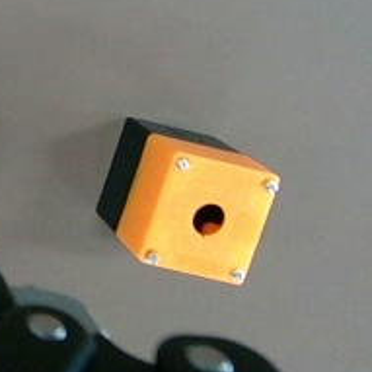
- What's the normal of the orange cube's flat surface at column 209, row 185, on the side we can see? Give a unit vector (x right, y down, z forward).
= x=0.49, y=0.37, z=-0.78
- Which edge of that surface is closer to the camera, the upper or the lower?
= Upper
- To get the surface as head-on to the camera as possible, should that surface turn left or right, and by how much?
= Turn it left by 34 degrees
